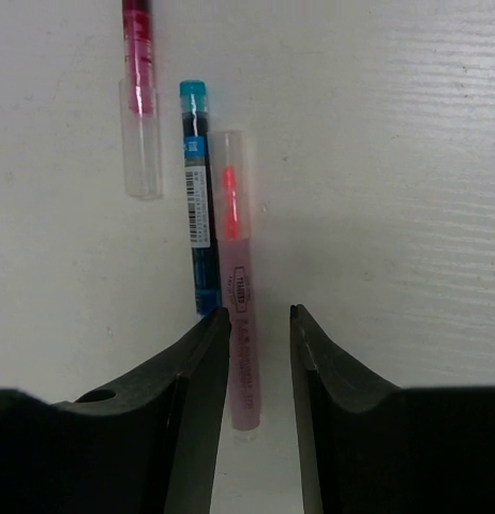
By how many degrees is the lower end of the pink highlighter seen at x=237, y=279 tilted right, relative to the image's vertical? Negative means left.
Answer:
5
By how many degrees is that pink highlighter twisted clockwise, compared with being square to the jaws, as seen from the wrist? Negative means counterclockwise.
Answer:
-4
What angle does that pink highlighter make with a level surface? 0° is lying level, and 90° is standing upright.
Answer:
2°
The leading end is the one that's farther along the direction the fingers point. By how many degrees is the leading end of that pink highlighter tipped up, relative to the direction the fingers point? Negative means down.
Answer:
48
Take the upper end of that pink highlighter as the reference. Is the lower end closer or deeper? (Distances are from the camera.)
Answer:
deeper
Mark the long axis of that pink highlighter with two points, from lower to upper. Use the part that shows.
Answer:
x=249, y=430 and x=225, y=131
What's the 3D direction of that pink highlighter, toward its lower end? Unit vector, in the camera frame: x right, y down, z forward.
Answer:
x=0.08, y=0.99, z=0.12
